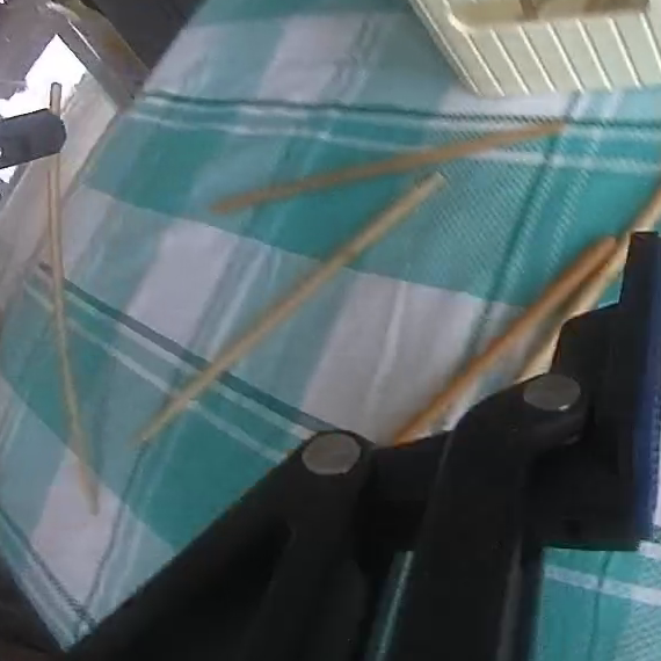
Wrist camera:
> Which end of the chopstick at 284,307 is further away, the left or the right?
Left
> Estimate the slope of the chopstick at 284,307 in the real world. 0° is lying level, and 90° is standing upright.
1 degree
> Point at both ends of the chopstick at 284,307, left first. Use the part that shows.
136,441 and 440,174
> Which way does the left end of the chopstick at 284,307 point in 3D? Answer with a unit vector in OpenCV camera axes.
[-0.73, 0.63, 0.26]
